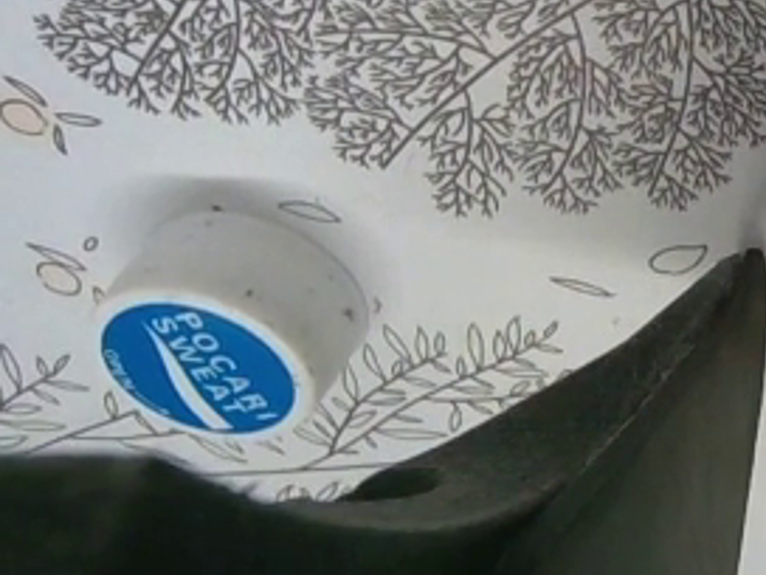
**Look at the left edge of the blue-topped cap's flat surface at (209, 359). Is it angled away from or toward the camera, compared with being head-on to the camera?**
away

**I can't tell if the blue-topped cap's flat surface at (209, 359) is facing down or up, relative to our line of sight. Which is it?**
down

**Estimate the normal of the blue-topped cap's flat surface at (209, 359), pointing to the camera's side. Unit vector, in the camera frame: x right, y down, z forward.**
x=-0.36, y=0.65, z=-0.67

